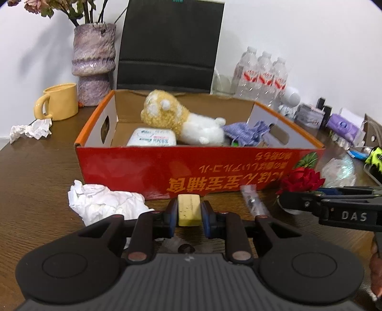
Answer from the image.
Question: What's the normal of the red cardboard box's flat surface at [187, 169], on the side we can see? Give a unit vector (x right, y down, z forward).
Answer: x=0.23, y=0.58, z=-0.78

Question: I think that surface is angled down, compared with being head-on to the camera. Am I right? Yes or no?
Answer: yes

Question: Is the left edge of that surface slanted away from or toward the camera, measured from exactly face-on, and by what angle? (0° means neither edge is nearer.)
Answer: 16° toward

